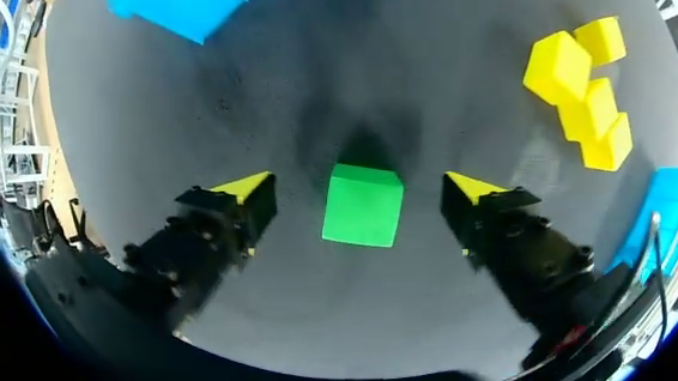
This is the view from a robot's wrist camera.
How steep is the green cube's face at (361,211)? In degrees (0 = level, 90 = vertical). 1 degree
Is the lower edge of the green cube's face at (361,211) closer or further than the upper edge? Further
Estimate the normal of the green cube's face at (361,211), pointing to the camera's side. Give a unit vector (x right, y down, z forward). [-0.09, 0.28, -0.96]
